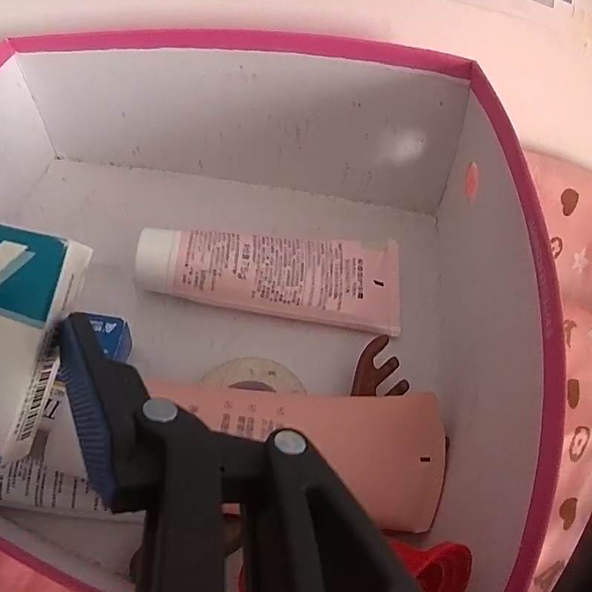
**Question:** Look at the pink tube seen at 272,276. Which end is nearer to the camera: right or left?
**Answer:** left

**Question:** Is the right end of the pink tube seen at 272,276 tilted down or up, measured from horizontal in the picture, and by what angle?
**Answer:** 8 deg down

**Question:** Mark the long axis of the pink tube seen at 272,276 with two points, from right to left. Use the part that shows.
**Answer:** 406,294 and 135,257

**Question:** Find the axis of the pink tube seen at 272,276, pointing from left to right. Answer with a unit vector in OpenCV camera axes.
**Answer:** x=0.97, y=0.14, z=0.21

